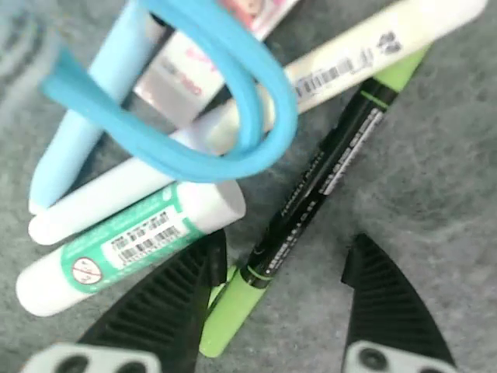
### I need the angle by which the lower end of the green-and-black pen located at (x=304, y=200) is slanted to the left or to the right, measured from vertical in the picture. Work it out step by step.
Ends: lower (x=204, y=354); upper (x=411, y=39)
Result: Left by 33°.

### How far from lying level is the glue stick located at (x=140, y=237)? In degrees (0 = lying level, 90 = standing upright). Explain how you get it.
Ends: left (x=19, y=300); right (x=238, y=186)
Axis, right to left (right, down, forward): x=-0.85, y=0.44, z=0.28
Up: x=-0.06, y=0.45, z=-0.89
Result: 0°.

